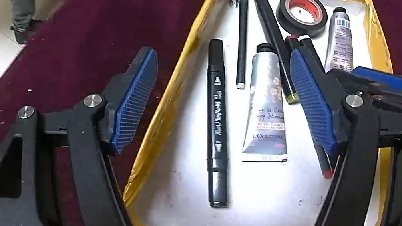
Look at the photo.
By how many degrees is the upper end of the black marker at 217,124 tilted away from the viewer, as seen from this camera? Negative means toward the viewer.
19
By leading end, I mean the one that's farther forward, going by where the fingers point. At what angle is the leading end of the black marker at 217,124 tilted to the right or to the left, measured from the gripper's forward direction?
left by 1°
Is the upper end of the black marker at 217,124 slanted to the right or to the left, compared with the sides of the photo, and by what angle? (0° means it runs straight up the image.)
left by 1°
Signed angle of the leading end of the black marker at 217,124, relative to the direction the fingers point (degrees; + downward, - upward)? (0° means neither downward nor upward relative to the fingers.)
-26
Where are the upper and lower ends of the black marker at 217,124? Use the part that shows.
215,39 and 219,208
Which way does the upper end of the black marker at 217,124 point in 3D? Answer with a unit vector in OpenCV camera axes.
(0.02, -0.94, 0.34)
